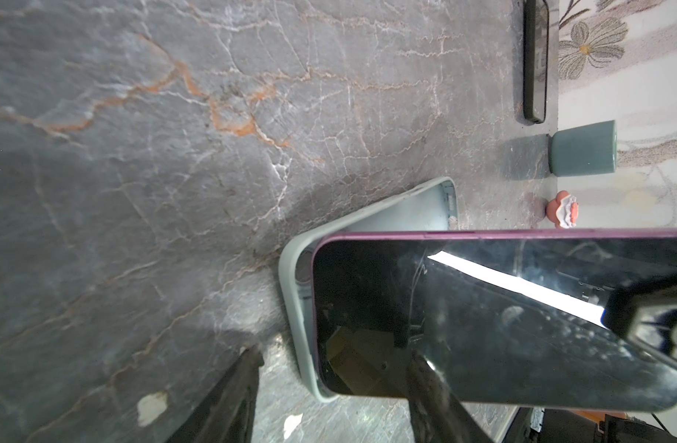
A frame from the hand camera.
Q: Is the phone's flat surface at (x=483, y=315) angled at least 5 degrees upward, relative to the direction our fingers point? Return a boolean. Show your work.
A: Normal (right, down, forward): [-0.06, 0.17, -0.98]
Fingers: [-0.04, -0.46, 0.89]
Result: true
